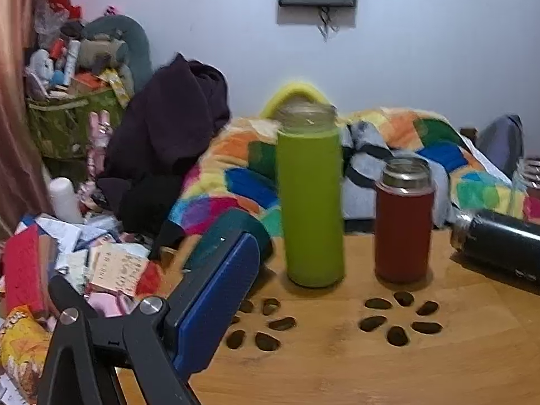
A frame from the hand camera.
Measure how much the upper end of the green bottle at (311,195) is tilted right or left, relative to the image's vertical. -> 1° left
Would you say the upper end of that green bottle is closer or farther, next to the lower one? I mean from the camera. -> closer
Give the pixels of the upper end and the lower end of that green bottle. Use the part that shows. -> (311,103) and (314,287)
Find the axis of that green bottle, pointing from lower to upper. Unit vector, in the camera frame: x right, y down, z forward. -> x=-0.04, y=-0.92, z=-0.40
